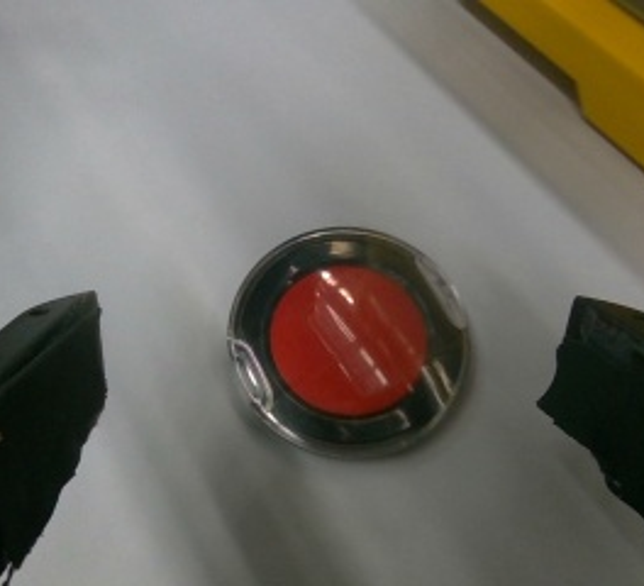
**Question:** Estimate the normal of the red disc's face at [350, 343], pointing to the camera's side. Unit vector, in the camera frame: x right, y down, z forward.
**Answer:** [0.01, -0.39, -0.92]

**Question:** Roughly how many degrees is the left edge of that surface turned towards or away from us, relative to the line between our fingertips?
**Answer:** away by 4 deg

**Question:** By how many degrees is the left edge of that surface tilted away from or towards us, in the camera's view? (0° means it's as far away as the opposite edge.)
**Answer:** towards by 4 deg

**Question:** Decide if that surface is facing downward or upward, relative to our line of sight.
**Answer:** up

